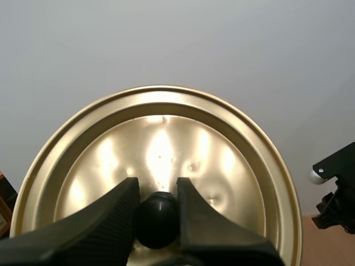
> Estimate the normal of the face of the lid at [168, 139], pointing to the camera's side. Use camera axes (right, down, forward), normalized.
(-0.02, -0.22, -0.98)
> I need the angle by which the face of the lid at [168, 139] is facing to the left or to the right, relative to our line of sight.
left by 3°
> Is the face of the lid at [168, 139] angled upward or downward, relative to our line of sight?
up
